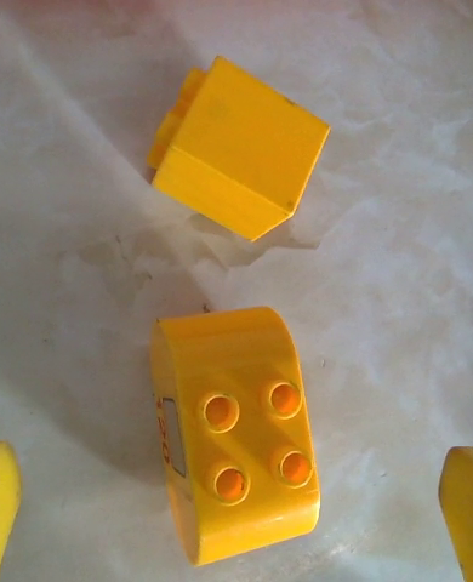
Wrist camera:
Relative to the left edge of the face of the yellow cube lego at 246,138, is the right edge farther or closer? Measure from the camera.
farther

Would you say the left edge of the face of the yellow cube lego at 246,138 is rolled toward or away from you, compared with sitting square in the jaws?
toward me

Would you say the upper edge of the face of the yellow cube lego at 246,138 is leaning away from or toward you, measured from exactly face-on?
away from me

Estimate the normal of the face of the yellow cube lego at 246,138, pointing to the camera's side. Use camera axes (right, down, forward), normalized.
(0.30, -0.13, -0.94)

